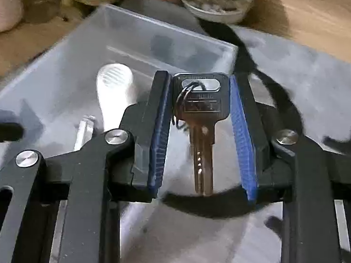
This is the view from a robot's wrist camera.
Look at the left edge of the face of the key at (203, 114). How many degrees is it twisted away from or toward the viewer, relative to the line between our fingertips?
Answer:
Toward the viewer by 3°.
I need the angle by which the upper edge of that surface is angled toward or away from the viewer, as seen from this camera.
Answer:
Away from the viewer by 4°.
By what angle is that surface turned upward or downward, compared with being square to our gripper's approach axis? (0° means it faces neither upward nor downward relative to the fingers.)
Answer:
Upward by 39°.
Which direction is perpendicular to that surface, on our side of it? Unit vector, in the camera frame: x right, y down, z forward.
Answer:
x=-0.02, y=0.00, z=-1.00
